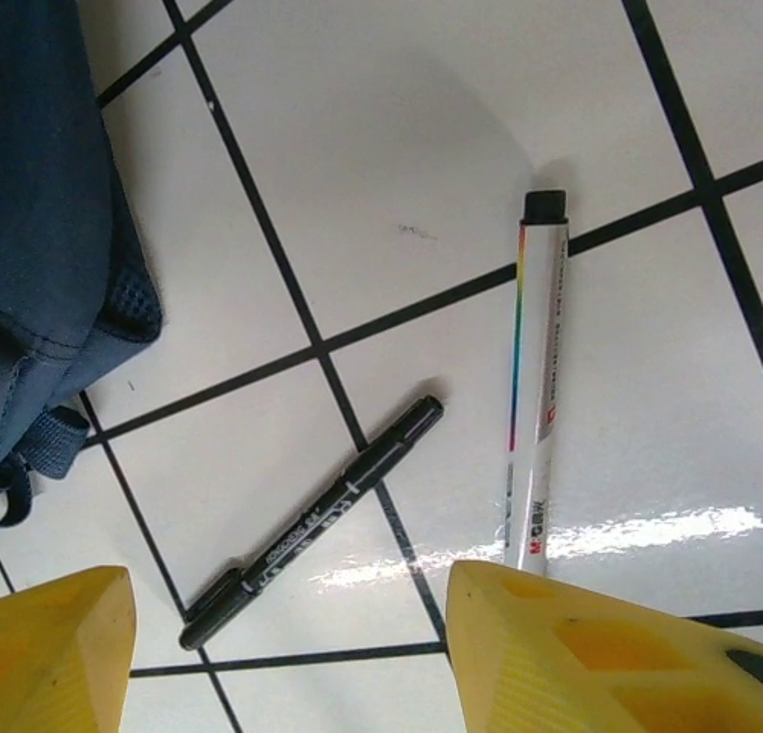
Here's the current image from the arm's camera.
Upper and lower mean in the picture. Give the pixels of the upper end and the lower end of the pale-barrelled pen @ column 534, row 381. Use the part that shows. column 545, row 190 and column 521, row 571
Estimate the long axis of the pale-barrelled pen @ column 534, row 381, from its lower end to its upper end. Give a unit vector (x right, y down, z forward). (-0.01, -0.96, -0.27)
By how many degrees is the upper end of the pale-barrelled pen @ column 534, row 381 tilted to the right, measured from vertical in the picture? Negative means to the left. 4
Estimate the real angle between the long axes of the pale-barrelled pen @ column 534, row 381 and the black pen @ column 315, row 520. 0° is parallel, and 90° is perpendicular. 42 degrees
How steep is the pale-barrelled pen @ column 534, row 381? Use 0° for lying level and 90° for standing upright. 1 degree
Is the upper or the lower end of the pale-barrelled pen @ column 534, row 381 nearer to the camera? upper
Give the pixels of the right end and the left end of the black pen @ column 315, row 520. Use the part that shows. column 440, row 402 and column 181, row 645
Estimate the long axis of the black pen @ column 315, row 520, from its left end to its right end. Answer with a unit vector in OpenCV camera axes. (0.63, -0.68, -0.38)
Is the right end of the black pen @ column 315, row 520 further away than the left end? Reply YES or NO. NO
